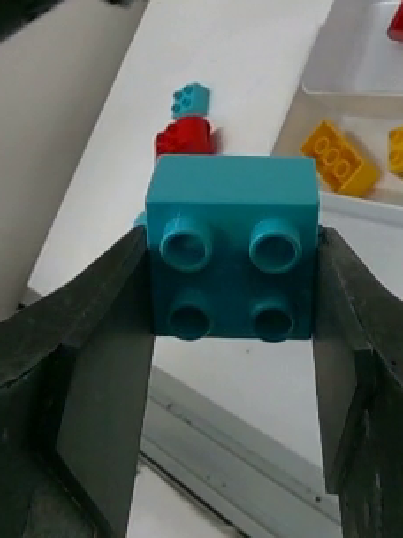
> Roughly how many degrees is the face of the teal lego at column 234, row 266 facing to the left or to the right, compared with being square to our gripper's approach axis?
left by 1°
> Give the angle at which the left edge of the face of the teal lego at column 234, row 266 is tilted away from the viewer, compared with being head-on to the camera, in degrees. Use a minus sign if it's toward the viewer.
4
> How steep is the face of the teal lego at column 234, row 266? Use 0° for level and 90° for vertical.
64°
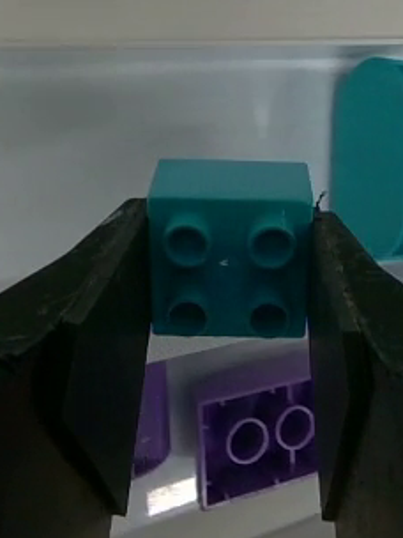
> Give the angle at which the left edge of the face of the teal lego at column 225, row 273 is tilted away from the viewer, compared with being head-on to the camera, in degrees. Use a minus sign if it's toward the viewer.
3
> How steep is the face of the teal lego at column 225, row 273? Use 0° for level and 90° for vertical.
32°
